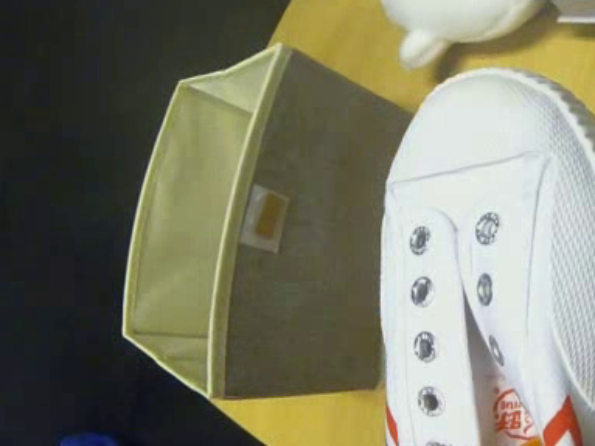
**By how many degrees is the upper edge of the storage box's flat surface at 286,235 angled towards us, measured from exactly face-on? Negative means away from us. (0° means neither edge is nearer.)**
4

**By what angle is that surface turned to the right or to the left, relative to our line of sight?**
37° right.

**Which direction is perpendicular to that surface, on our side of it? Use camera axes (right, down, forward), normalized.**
(0.61, 0.04, -0.79)

